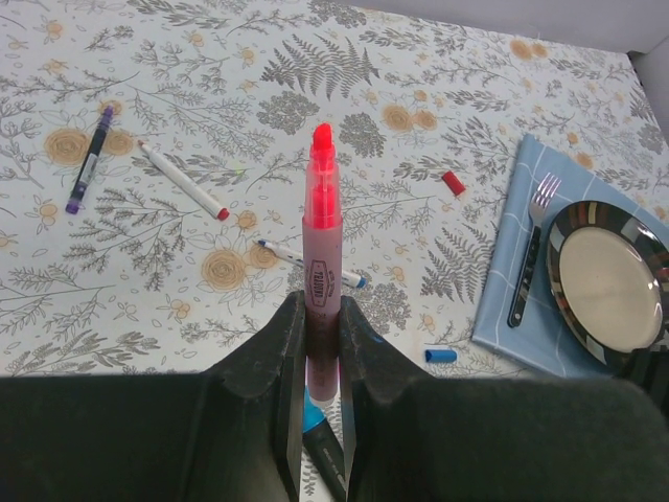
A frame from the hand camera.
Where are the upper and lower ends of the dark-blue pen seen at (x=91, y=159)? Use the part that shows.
(x=111, y=106) and (x=70, y=213)

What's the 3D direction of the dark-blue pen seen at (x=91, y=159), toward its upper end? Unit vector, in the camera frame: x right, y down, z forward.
[0.09, -0.92, 0.39]

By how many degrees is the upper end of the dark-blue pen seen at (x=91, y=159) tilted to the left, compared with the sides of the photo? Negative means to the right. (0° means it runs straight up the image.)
-21

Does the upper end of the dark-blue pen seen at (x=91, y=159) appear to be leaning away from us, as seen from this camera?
yes

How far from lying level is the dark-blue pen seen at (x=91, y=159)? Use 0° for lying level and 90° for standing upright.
0°

